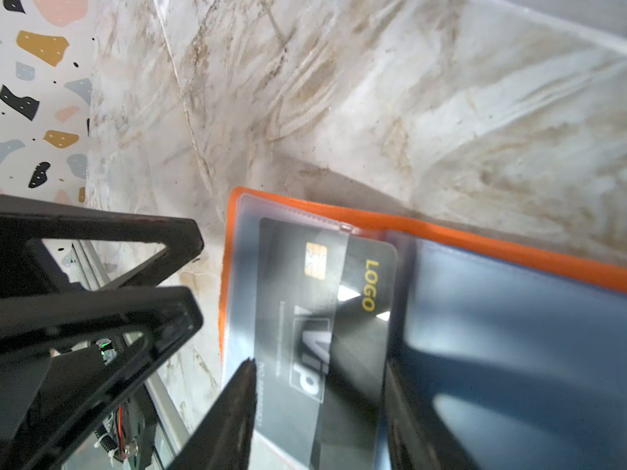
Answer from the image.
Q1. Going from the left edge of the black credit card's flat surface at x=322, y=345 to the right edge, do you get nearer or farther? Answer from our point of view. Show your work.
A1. Normal (right, down, forward): [-0.55, 0.11, -0.83]
Result: nearer

